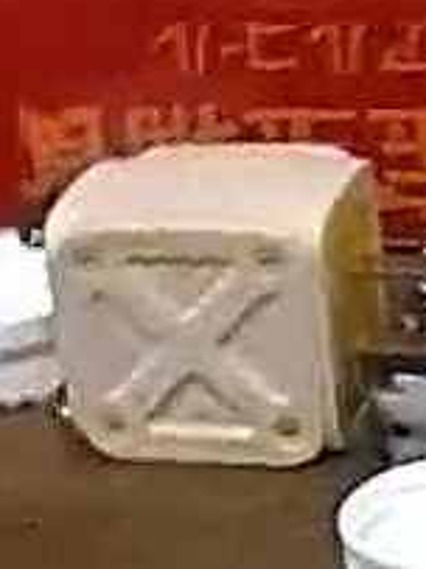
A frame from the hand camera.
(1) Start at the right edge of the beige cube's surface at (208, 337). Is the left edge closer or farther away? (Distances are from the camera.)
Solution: Farther away
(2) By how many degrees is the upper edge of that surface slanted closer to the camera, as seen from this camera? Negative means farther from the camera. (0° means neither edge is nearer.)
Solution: 25
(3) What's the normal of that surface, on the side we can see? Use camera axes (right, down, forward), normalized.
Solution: (-0.31, 0.38, -0.87)
